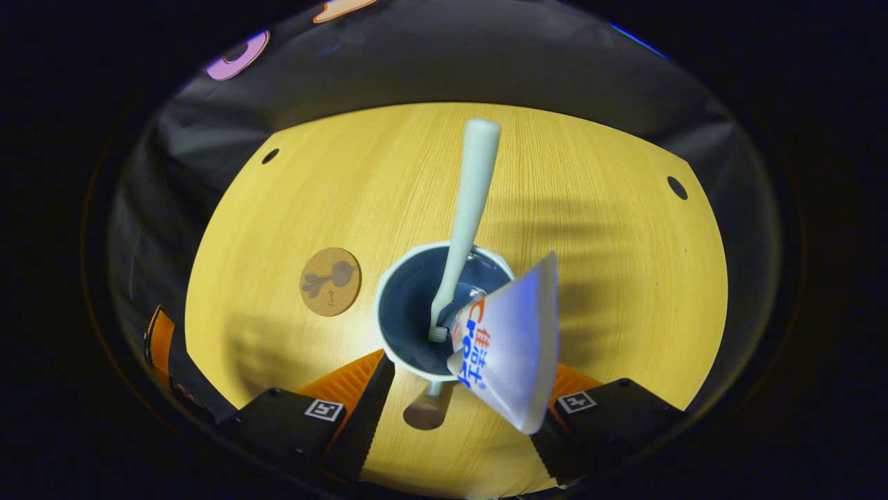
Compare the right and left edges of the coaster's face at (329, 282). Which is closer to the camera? right
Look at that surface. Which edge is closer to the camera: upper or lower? lower
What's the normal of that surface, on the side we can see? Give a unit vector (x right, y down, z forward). x=-0.12, y=-0.34, z=-0.93
